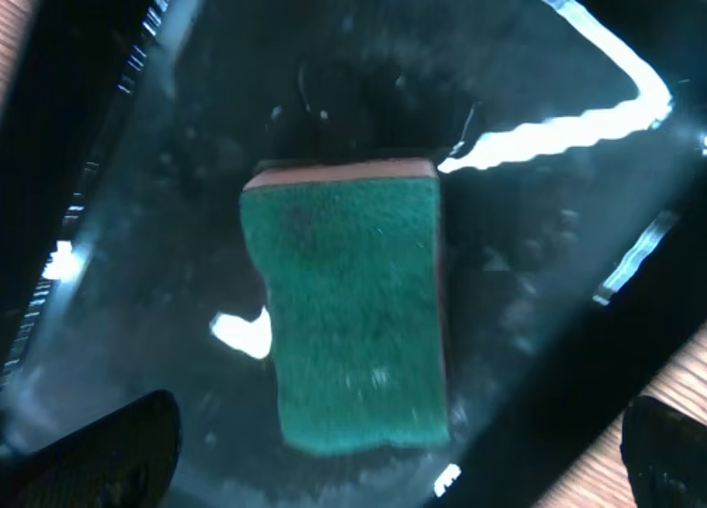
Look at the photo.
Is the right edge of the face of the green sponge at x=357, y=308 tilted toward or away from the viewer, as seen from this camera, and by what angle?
8° toward
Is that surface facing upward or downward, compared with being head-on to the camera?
down
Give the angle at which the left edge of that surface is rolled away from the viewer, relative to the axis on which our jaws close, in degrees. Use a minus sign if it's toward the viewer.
2
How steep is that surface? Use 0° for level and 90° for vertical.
1°
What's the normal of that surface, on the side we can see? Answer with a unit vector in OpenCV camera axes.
x=-0.13, y=0.29, z=-0.95
